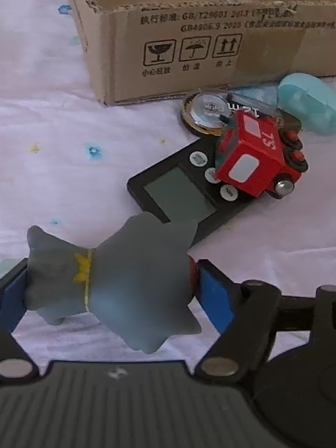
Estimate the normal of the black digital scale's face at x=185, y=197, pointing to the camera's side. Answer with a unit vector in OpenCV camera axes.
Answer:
x=0.12, y=-0.38, z=-0.92
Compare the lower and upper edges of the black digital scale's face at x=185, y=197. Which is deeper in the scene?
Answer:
Upper
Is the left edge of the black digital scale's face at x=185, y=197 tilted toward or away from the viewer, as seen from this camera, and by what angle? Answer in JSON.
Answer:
{"direction": "toward", "degrees": 10}
